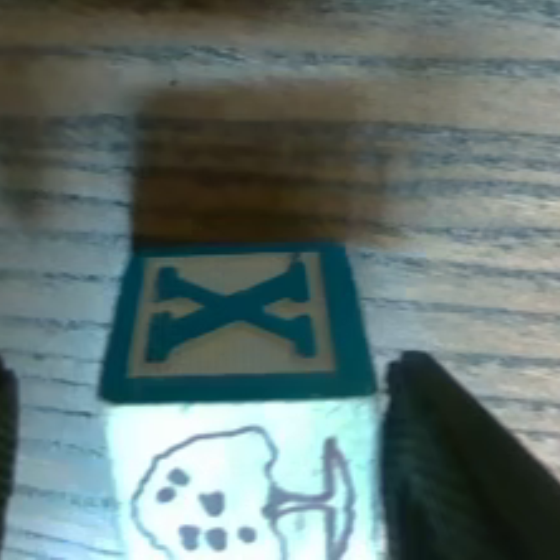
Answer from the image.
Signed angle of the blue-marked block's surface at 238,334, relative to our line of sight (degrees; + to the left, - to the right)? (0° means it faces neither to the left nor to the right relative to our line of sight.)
0

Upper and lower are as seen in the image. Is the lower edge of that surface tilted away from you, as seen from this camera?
Nope

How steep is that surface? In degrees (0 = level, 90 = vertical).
87 deg

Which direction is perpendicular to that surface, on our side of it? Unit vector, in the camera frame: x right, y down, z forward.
x=0.03, y=-0.78, z=-0.62

